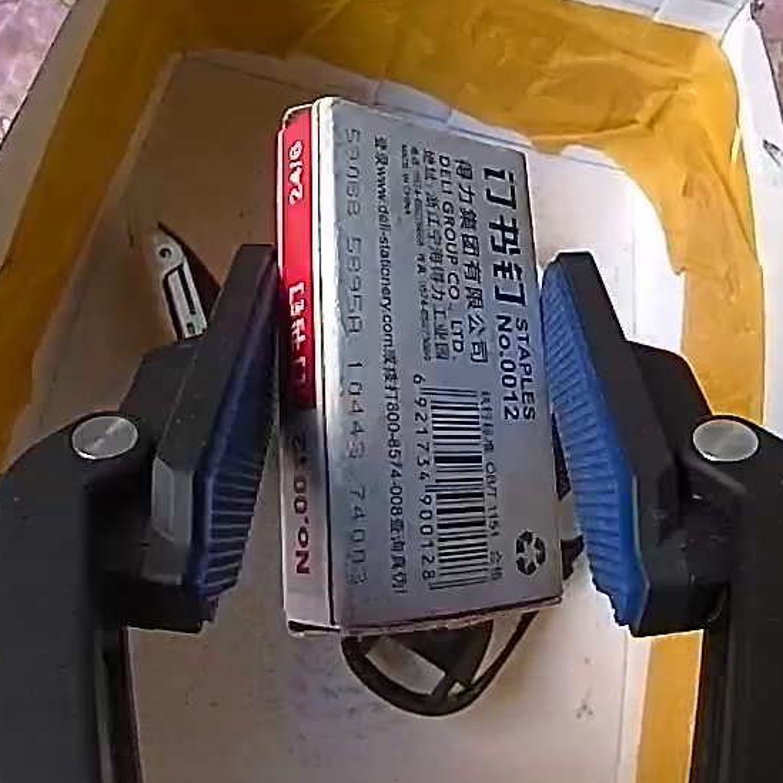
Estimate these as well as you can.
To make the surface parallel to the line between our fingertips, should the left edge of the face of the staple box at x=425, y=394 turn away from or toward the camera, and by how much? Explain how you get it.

Normal (right, down, forward): x=0.45, y=-0.09, z=-0.89
Line between the fingertips: x=1.00, y=0.01, z=-0.01
Result: Turn it away from the camera by 27°

